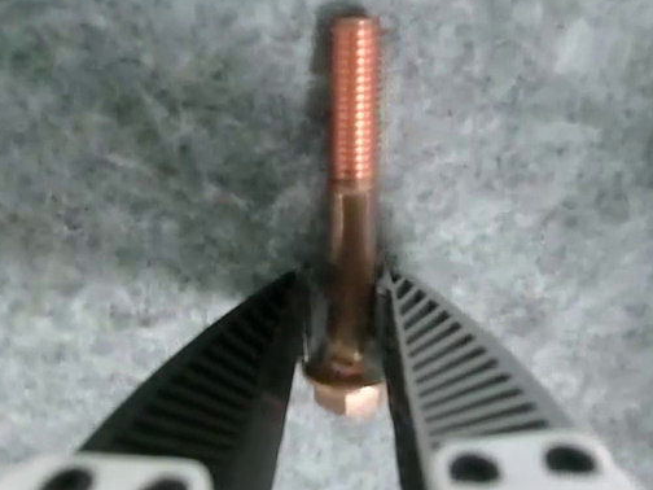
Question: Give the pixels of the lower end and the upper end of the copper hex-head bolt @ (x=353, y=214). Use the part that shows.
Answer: (x=346, y=414) and (x=360, y=17)

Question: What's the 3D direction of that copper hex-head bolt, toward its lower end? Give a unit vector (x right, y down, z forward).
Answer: x=-0.01, y=0.91, z=0.42

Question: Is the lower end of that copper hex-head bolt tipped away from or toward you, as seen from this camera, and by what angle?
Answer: 24 degrees away from me

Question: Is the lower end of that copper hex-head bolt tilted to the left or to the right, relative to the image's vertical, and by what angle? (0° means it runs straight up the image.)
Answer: 2 degrees to the left

